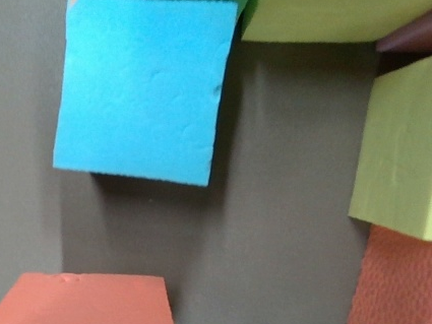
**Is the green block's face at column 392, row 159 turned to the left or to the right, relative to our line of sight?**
Left.

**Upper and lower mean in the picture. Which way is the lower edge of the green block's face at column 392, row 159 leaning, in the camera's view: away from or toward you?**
Toward.

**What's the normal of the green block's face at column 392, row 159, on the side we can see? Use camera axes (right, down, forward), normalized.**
(-0.99, -0.10, -0.10)

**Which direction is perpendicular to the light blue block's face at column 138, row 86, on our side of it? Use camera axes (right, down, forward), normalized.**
(0.15, -0.07, -0.99)

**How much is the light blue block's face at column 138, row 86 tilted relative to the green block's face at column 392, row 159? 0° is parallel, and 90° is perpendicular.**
87 degrees.

